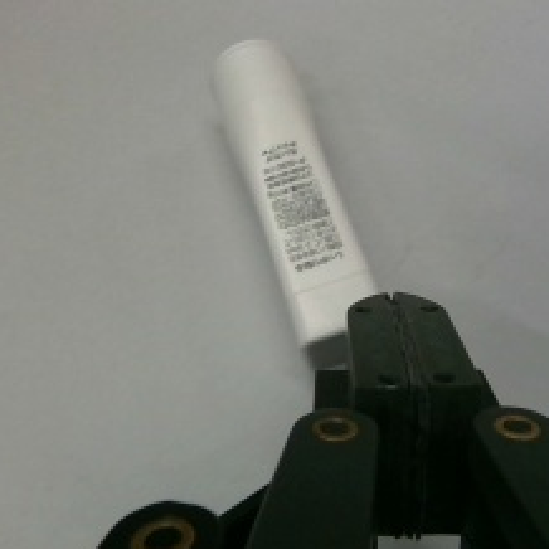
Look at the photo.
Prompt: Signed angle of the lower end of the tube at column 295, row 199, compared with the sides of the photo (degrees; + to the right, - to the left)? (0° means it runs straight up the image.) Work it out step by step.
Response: Ends: lower column 343, row 340; upper column 241, row 41
Result: 19

